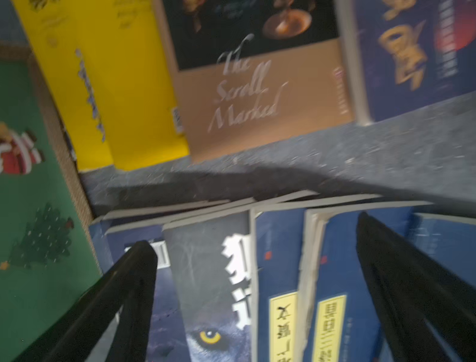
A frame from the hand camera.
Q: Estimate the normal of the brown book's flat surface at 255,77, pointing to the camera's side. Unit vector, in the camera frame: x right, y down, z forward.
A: [0.25, 0.08, -0.97]
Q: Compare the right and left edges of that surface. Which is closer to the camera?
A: left
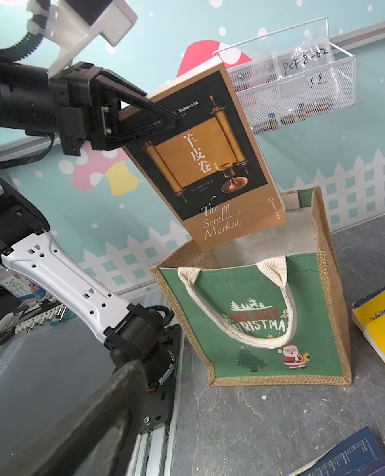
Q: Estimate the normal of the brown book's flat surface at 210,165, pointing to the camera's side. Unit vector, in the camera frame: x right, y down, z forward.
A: [-0.10, 0.59, -0.80]
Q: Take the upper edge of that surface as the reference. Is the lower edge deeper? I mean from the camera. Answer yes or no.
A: yes
